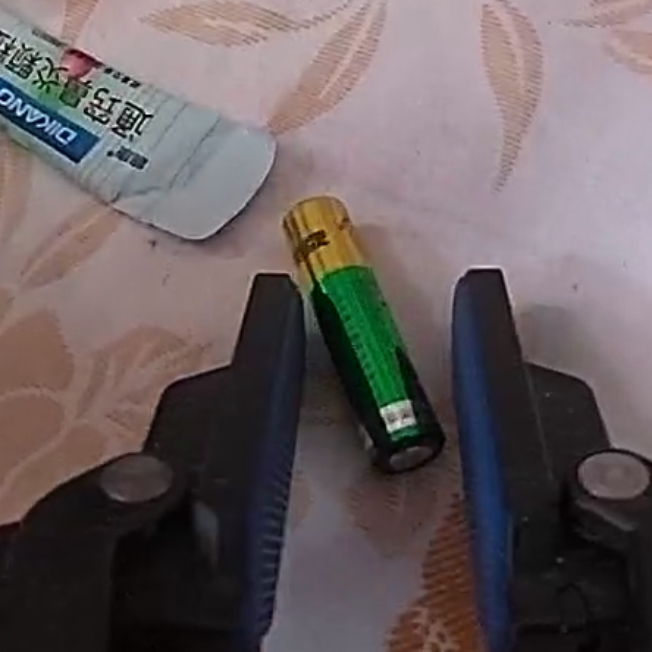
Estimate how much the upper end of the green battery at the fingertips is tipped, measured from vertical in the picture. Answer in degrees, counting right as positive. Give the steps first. Ends: upper <303, 199>; lower <417, 467>
Result: -23
